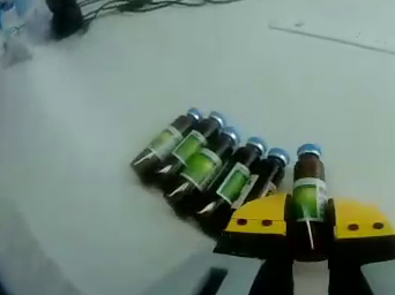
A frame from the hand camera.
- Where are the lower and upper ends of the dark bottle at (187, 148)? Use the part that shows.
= (156, 184) and (220, 114)
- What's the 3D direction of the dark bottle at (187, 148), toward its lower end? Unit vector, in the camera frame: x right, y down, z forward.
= x=-0.63, y=0.68, z=-0.38
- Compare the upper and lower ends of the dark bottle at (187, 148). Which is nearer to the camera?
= Lower.
